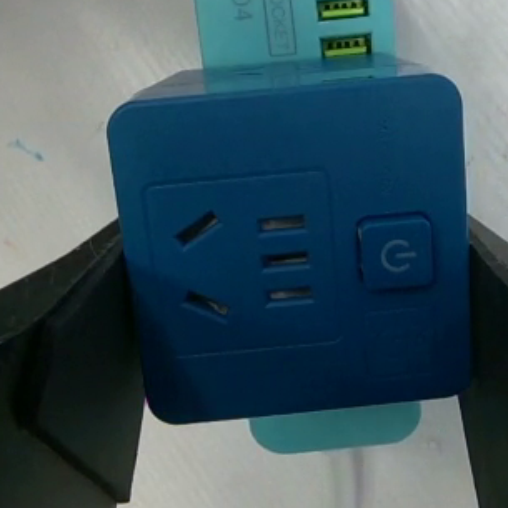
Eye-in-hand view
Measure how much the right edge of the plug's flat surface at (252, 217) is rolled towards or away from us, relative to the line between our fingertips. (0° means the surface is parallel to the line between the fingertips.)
1 deg away from us.
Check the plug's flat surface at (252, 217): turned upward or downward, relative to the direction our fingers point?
Upward.
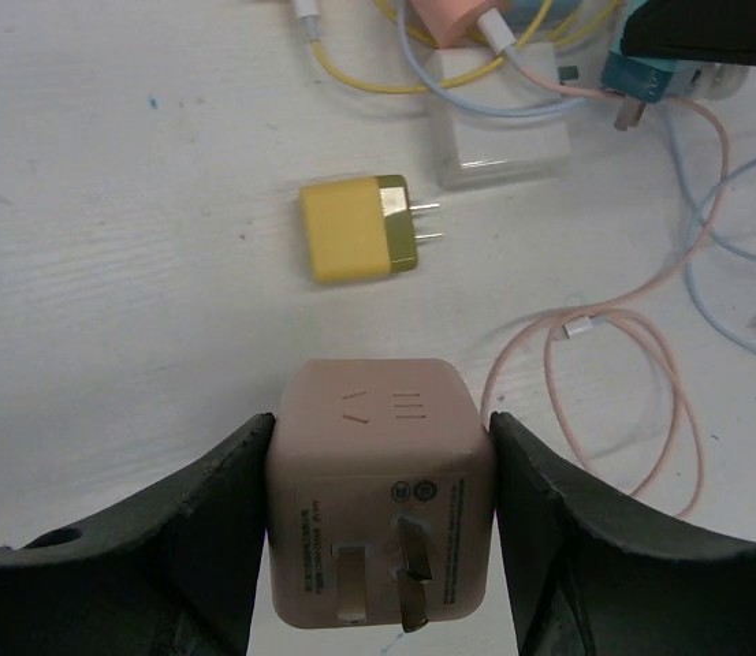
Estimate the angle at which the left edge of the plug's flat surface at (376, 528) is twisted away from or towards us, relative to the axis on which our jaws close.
6 deg towards us.
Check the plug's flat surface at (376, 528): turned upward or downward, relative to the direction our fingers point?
Upward.
